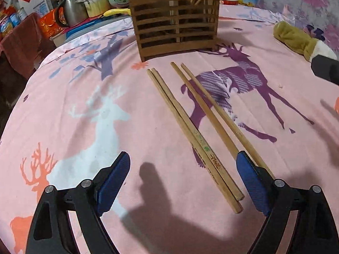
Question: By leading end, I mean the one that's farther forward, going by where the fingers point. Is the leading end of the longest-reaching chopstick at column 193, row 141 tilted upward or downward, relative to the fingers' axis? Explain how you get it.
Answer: Ends: upper column 148, row 69; lower column 239, row 212
Axis, lower to upper (right, down, forward): [-0.42, -0.74, 0.52]
Fingers: [0.08, -0.35, 0.93]
Result: Up.

